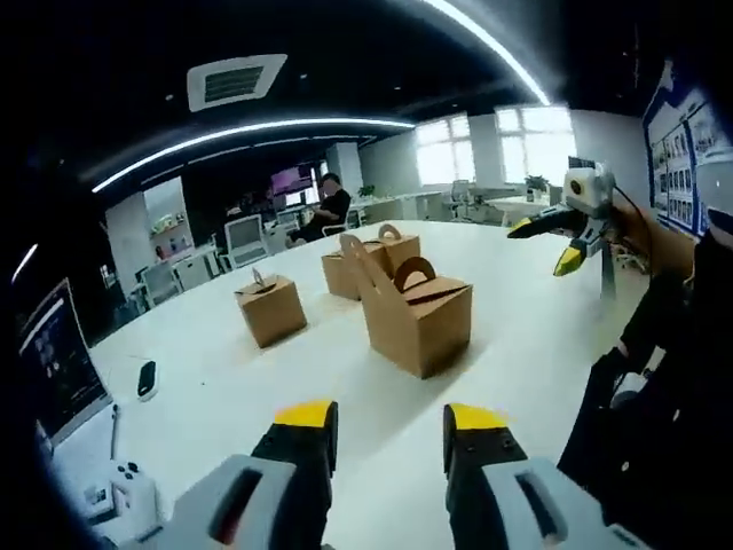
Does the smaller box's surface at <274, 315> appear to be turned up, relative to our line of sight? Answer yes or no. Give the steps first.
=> Normal (right, down, forward): x=0.62, y=0.17, z=-0.77
Result: No
